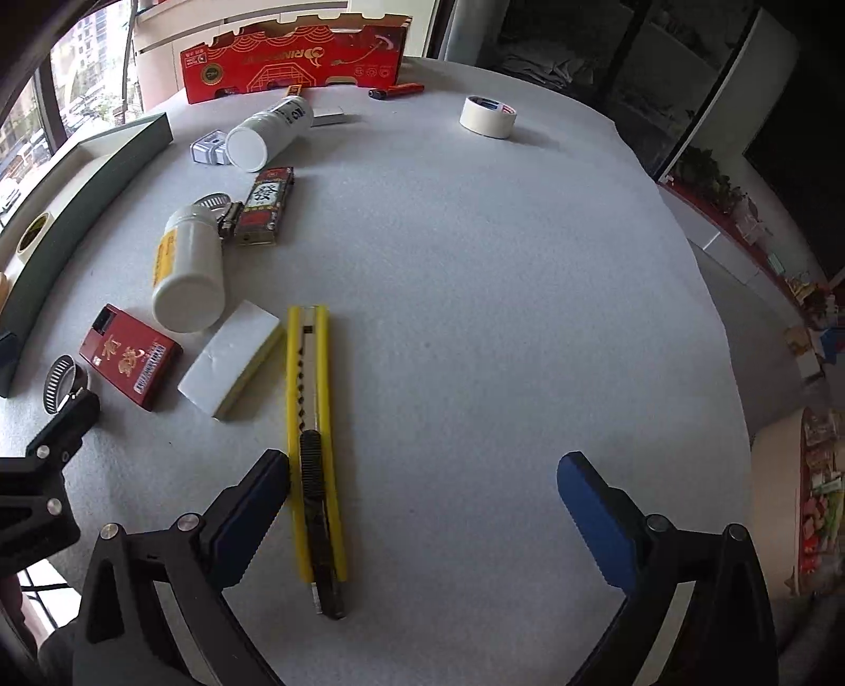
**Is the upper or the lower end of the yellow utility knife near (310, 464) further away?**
The upper end

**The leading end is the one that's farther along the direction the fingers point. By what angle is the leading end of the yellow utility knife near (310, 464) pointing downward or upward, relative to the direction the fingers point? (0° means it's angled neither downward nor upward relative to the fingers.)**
51° upward

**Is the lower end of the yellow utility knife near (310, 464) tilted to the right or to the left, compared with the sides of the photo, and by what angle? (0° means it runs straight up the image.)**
4° to the right

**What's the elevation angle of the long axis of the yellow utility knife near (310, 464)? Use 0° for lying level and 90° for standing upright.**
0°

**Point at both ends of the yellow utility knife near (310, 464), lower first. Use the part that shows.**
(331, 619) and (309, 305)

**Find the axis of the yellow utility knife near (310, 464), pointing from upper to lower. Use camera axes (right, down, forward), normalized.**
x=0.14, y=0.88, z=-0.46

